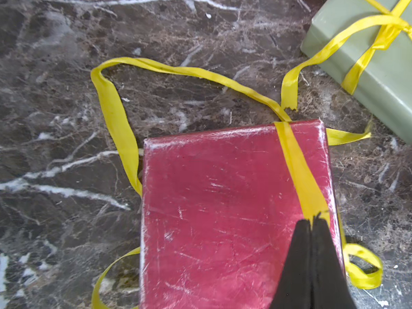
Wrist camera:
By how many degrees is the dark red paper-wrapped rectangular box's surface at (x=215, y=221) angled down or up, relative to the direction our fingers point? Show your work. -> Normal (right, down, forward): [-0.23, -0.07, -0.97]
Fingers: [0.34, -0.61, 0.71]
Result: Up by 42 degrees
